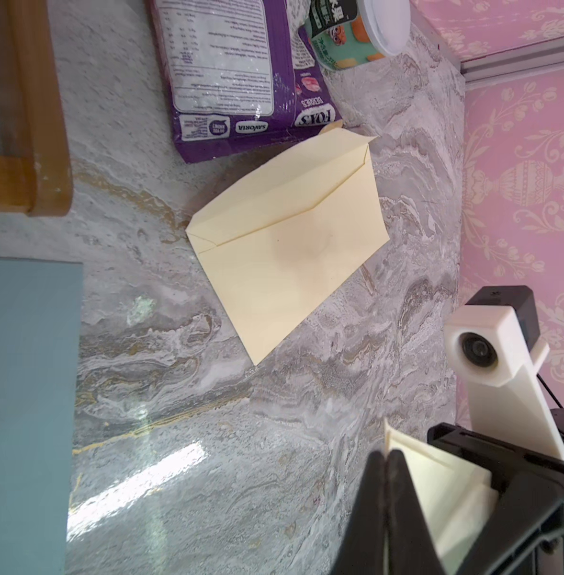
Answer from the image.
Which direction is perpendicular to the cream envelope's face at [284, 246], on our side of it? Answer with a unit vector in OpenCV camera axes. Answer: (0.64, 0.09, -0.76)
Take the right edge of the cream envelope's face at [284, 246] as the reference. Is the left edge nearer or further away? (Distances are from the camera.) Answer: nearer
